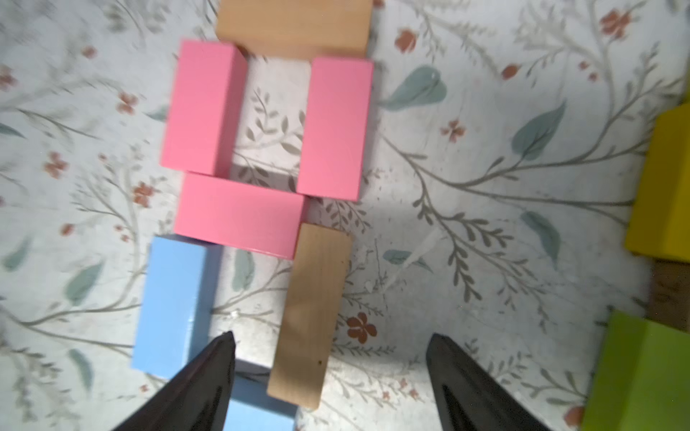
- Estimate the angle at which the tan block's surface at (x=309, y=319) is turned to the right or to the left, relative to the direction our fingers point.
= Left by 4 degrees
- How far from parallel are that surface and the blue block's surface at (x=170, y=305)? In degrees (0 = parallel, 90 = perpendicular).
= 1 degree
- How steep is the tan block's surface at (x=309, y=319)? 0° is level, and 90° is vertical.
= 2 degrees
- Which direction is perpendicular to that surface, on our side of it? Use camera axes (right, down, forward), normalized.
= (-0.02, -0.02, -1.00)
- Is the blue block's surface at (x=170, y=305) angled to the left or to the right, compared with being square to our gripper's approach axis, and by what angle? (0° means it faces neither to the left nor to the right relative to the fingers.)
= Left by 5 degrees
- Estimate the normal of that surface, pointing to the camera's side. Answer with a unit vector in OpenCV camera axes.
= (-0.04, -0.02, -1.00)
